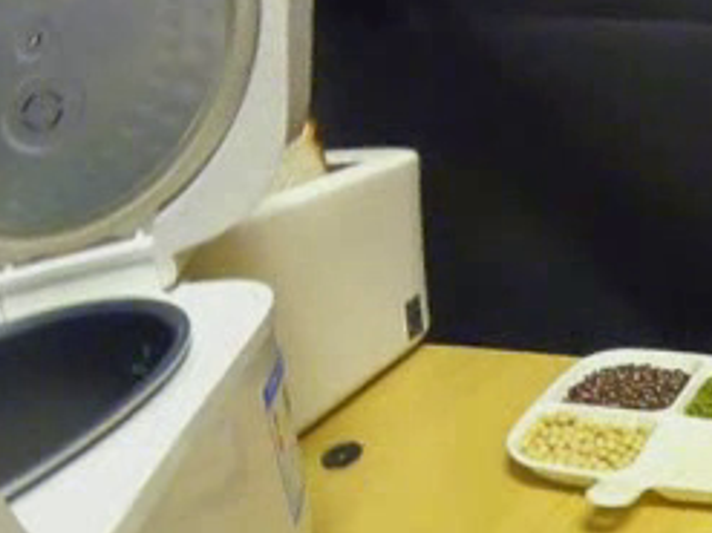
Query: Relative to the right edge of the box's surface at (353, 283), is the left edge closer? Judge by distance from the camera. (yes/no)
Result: yes
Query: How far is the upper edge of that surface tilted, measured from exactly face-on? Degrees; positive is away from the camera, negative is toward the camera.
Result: -4
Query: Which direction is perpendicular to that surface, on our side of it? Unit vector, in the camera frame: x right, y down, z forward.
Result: (0.81, 0.03, -0.58)
